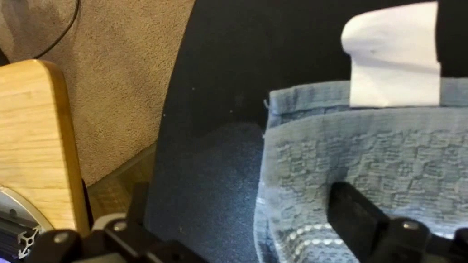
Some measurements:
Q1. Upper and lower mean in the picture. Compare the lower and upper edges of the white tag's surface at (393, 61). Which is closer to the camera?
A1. The lower edge

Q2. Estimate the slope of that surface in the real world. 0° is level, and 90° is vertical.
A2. 22°

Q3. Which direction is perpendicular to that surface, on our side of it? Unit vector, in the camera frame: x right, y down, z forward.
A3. (-0.18, -0.23, -0.96)

